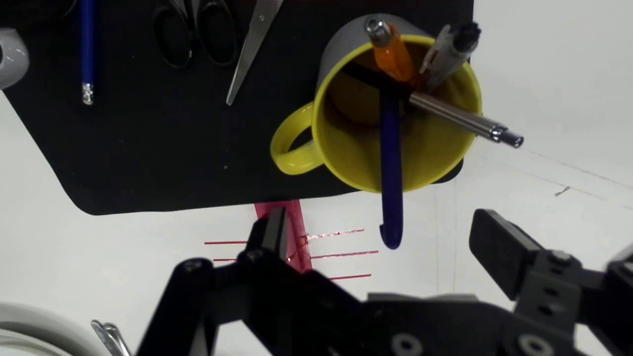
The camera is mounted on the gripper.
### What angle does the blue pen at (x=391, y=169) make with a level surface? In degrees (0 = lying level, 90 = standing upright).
53 deg

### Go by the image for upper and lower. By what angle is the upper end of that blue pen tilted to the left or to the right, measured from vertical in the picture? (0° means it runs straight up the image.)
Left by 2 deg

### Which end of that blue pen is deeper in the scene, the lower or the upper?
Upper

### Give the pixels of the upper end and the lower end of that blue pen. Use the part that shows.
(x=388, y=90) and (x=393, y=248)

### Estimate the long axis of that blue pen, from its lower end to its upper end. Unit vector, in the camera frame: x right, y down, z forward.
(0.05, -0.93, 0.36)

